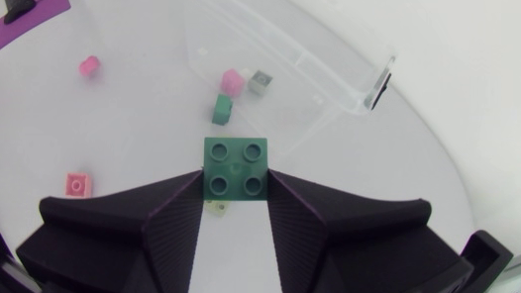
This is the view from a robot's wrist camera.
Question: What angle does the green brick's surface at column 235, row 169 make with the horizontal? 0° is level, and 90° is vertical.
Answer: 22°

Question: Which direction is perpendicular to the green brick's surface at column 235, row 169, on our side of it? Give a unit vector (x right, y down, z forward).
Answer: x=0.11, y=-0.12, z=-0.99

